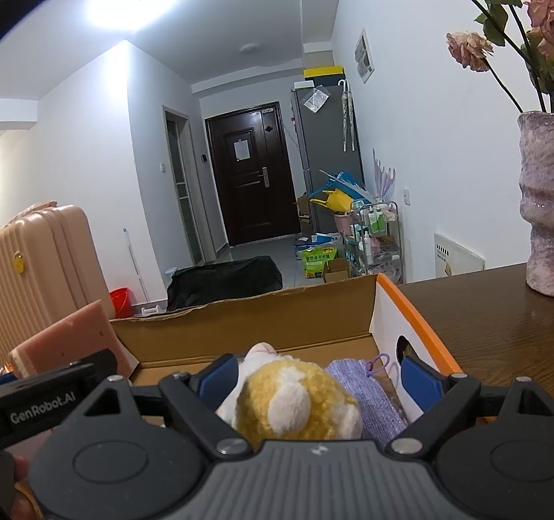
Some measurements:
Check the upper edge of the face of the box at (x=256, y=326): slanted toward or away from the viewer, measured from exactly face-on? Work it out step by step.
Normal (right, down, forward): [-0.08, 0.24, -0.97]
Result: Toward.
